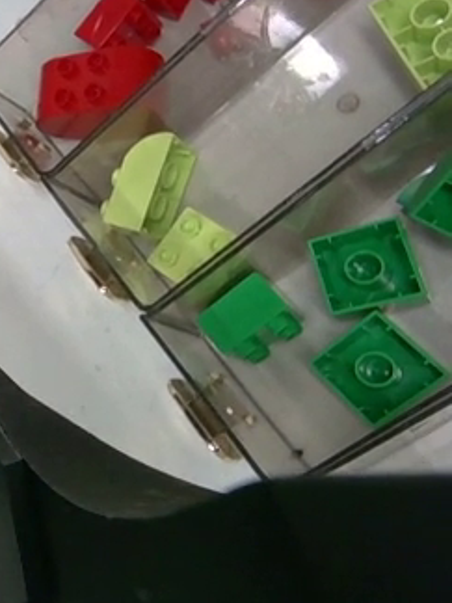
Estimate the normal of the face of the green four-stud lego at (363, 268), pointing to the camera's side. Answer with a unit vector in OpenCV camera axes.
[-0.30, -0.11, -0.95]
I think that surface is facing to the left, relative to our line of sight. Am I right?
yes
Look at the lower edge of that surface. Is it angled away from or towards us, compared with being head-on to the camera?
towards
